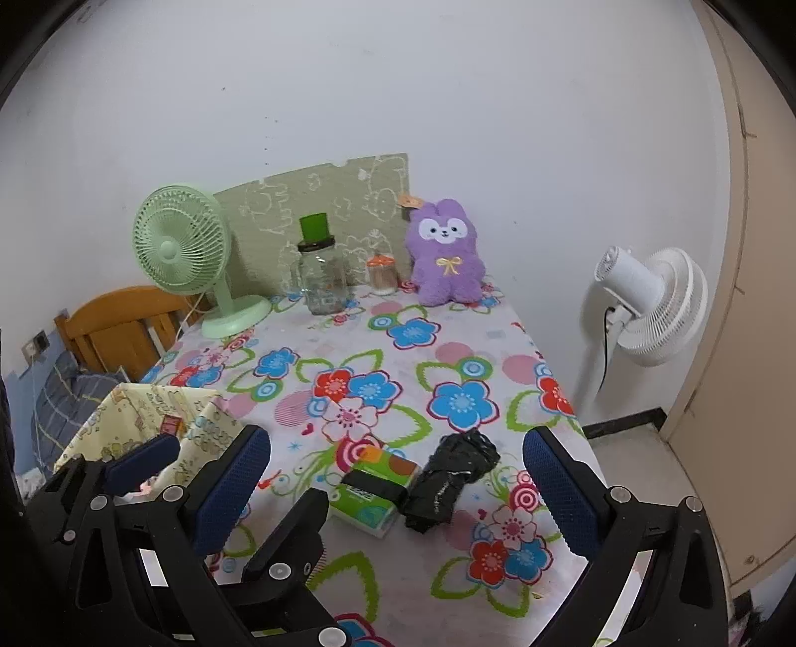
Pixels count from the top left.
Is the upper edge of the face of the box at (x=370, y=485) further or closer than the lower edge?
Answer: further
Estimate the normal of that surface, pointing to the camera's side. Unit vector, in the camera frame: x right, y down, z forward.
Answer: x=-0.04, y=-0.87, z=-0.49
